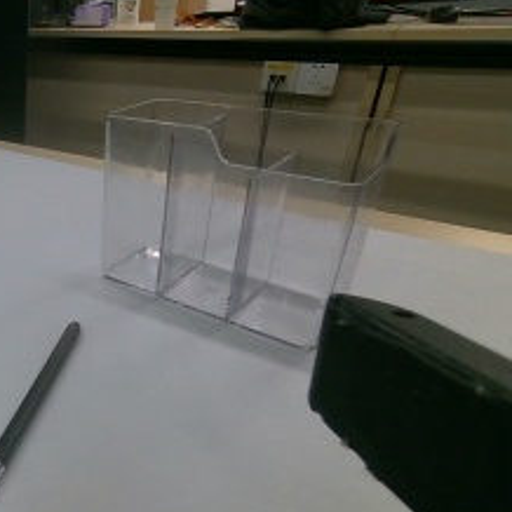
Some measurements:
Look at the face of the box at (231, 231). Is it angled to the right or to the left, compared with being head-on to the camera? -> Left.
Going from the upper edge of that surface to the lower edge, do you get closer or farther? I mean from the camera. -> Farther.
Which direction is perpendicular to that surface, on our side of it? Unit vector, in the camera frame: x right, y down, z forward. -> x=-0.36, y=0.34, z=-0.87
